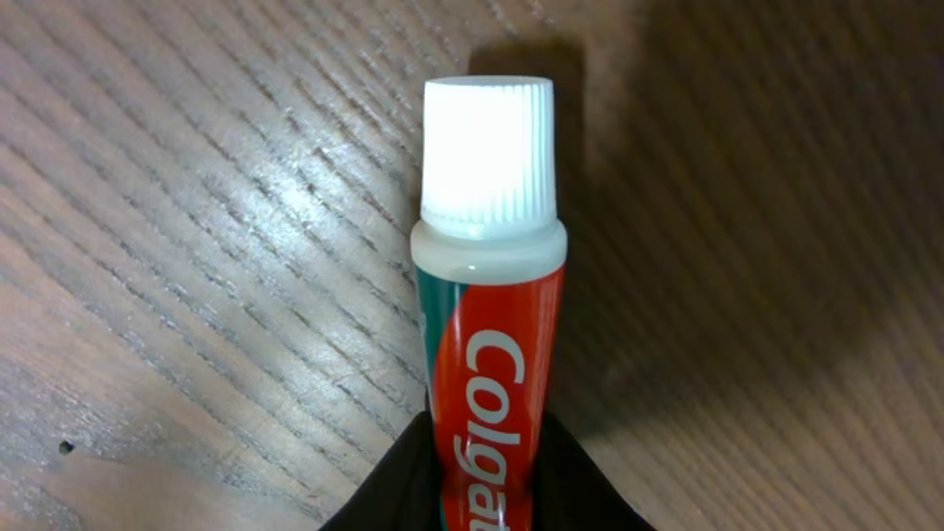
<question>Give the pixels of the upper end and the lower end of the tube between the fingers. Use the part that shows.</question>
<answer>(488, 77) and (483, 530)</answer>
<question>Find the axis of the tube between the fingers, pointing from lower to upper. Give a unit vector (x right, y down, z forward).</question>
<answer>x=0.00, y=-0.99, z=-0.16</answer>
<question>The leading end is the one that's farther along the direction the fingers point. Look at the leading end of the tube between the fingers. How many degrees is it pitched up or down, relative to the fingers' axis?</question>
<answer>73 degrees up.</answer>
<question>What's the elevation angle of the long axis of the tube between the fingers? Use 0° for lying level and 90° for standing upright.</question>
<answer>14 degrees.</answer>
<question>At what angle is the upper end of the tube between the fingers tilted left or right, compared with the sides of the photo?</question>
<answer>1 degree right.</answer>
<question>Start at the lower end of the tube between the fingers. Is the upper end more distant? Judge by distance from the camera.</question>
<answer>Nope.</answer>
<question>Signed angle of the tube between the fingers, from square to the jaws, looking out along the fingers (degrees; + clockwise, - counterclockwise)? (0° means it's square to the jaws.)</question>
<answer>0</answer>
